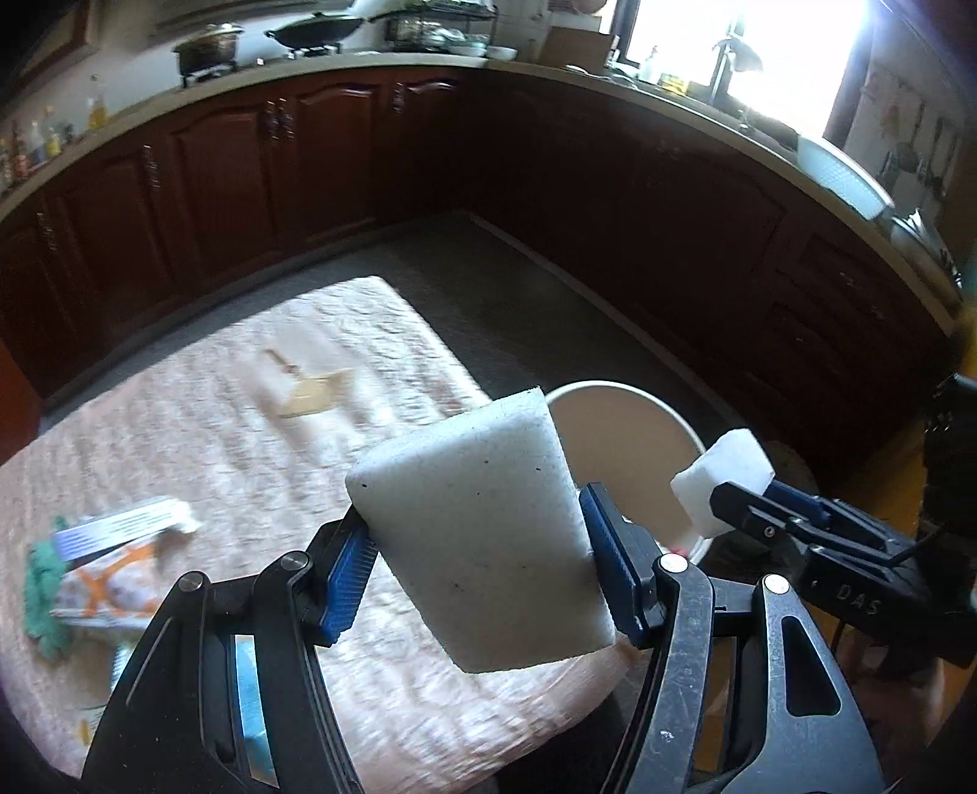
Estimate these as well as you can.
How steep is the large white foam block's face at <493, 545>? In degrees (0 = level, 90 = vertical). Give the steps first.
Normal (right, down, forward): (-0.11, 0.19, -0.98)
Up: (0.12, -0.62, -0.78)
Result: 51°.

